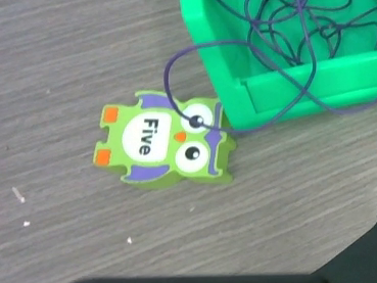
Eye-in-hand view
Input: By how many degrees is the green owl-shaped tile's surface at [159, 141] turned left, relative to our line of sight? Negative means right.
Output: 25
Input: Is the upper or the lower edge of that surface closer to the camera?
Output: lower
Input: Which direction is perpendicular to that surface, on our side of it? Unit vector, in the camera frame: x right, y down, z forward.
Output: [-0.36, -0.29, -0.89]
